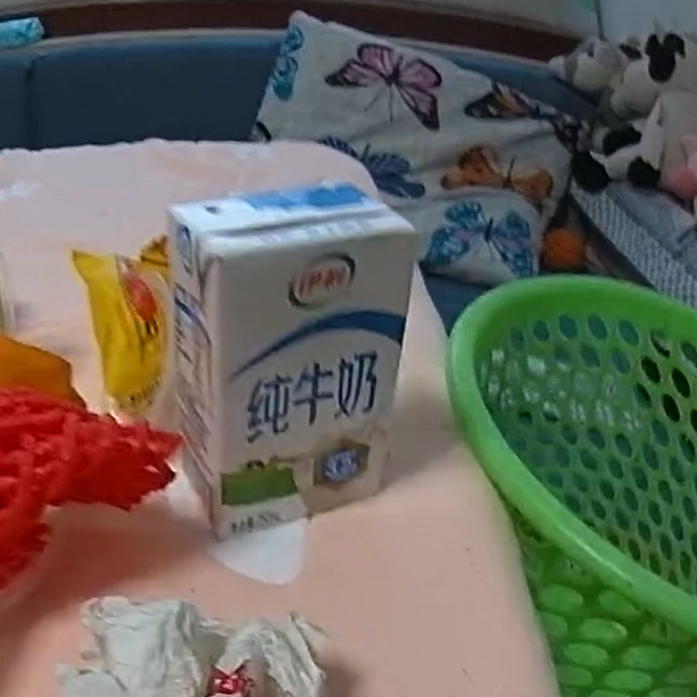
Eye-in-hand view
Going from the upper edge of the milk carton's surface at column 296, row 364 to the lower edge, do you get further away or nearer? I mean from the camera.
further away
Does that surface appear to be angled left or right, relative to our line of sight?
right
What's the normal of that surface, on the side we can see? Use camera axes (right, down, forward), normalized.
[0.51, 0.50, -0.71]
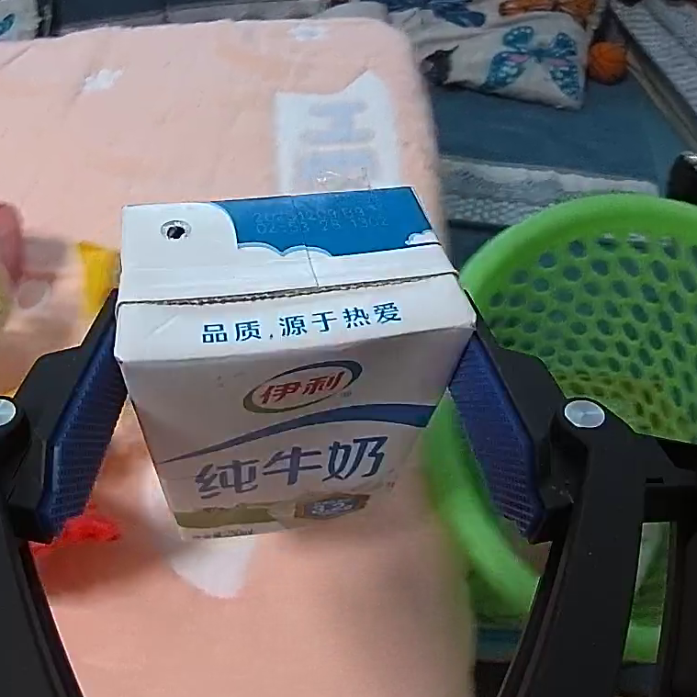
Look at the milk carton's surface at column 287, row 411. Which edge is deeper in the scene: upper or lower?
lower
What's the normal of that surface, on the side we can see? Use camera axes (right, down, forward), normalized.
[0.25, 0.80, -0.55]
